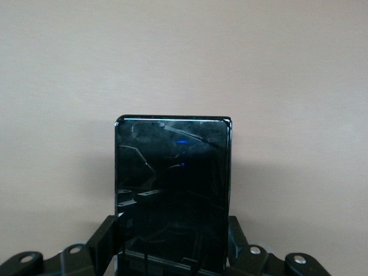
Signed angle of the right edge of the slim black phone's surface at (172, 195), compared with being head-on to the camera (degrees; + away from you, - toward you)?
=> -7
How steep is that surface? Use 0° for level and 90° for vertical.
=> 9 deg
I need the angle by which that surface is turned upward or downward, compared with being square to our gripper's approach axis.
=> up by 2 deg
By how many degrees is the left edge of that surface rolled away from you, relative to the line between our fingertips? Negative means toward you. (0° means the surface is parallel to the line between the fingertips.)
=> 3
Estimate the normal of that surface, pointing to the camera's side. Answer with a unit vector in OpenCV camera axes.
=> (-0.07, 0.04, -1.00)
